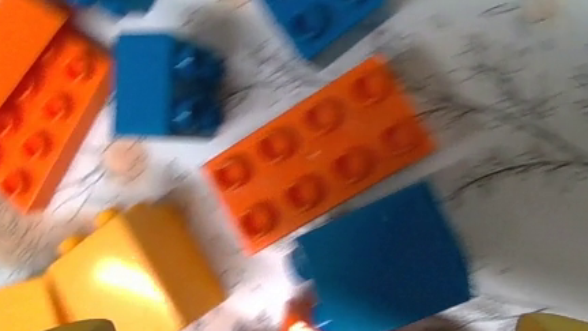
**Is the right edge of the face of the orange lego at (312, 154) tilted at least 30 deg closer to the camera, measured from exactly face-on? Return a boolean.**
false

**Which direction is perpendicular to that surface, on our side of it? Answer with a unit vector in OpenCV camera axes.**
(-0.28, 0.02, -0.96)

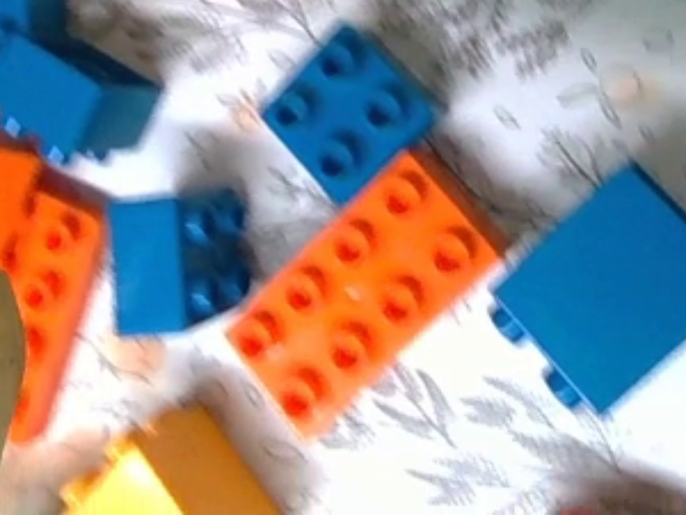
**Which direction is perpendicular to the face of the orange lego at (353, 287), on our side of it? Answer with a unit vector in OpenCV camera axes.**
(-0.34, 0.12, -0.93)

